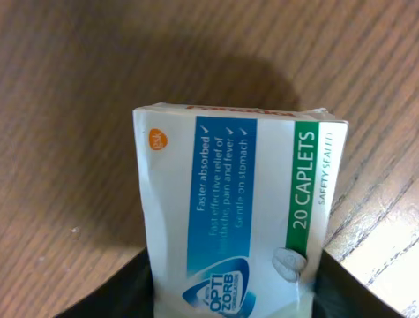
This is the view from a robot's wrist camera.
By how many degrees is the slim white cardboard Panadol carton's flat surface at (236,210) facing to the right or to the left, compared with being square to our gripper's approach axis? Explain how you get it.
Normal (right, down, forward): (-0.09, 0.14, -0.99)
Fingers: (0.08, -0.42, 0.90)
Result: 0°
